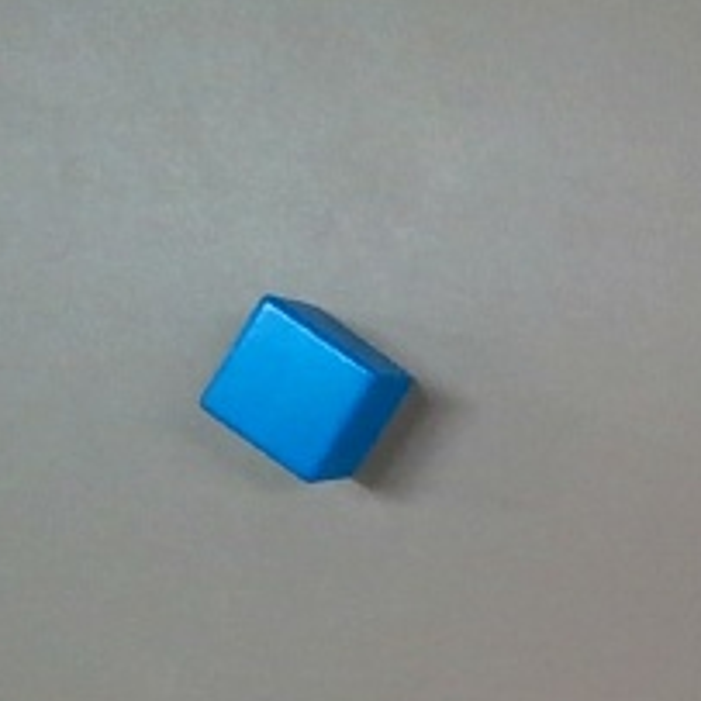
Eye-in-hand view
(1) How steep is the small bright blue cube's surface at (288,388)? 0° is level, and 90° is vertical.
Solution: 2°.
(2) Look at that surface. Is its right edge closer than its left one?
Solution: Yes.
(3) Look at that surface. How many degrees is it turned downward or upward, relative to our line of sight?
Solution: Downward by 3°.
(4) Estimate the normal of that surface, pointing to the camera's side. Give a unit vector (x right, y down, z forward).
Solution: (-0.31, 0.01, -0.95)
